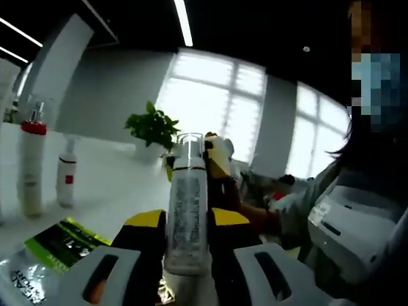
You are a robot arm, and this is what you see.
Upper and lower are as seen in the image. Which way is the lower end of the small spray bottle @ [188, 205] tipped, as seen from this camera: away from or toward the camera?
toward the camera
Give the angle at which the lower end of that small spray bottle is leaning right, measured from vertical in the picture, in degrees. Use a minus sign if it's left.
-3
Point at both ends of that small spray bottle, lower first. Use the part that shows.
[185, 275] and [191, 133]
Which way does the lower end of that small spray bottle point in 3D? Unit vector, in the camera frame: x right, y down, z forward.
x=0.03, y=0.77, z=-0.64
